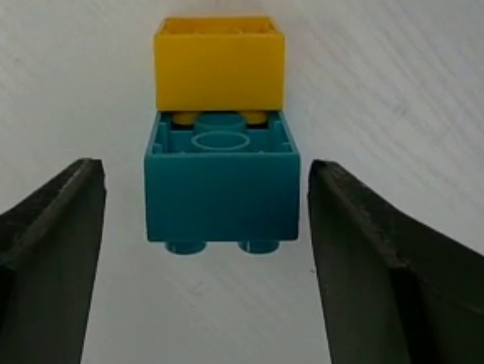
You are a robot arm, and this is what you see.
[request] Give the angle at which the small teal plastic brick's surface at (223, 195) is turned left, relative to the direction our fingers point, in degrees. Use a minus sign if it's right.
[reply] -2
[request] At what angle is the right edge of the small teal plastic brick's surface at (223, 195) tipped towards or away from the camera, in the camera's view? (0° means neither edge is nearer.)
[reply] away by 3 deg
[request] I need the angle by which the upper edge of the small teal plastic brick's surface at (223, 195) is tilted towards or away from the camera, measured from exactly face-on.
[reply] towards by 21 deg
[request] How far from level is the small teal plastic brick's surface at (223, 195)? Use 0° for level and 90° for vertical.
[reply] 2 deg
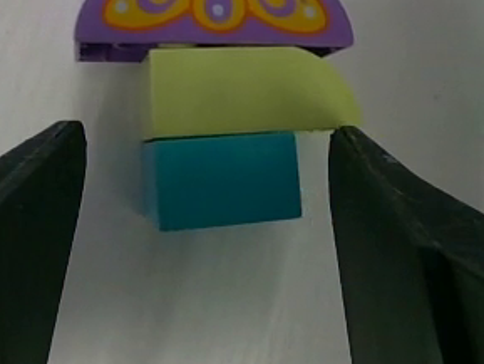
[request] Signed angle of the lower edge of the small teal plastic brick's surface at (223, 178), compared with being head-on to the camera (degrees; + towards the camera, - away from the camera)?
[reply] -6
